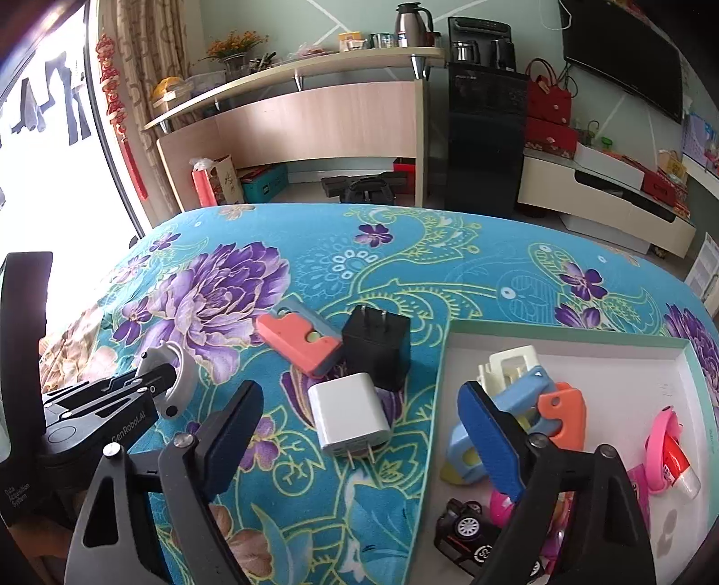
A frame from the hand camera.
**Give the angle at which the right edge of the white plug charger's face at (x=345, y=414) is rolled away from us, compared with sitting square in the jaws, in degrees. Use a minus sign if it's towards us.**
-6

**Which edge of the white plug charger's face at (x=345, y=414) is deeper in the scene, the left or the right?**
The left edge

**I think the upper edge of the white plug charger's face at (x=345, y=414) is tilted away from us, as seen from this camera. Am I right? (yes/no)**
Yes

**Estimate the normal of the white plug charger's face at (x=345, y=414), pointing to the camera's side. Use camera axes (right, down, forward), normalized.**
x=-0.09, y=-0.73, z=-0.67

